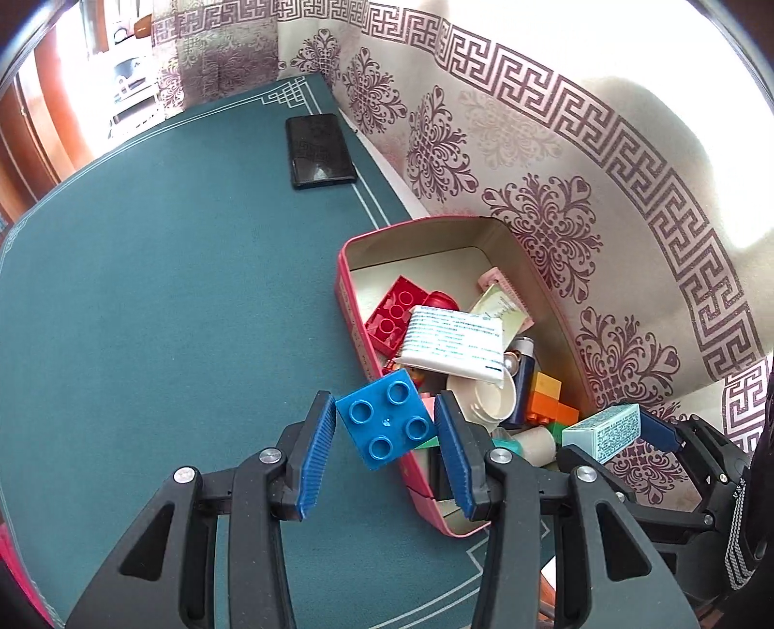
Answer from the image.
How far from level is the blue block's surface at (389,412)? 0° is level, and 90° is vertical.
17 degrees

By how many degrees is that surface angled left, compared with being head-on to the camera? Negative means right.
-4

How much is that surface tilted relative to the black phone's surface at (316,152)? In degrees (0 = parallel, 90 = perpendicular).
16 degrees

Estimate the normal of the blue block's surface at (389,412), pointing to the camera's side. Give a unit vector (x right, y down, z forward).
x=0.06, y=-0.13, z=-0.99

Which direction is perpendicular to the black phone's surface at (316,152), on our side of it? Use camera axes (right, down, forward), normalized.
x=0.20, y=-0.36, z=-0.91

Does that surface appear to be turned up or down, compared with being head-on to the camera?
Up

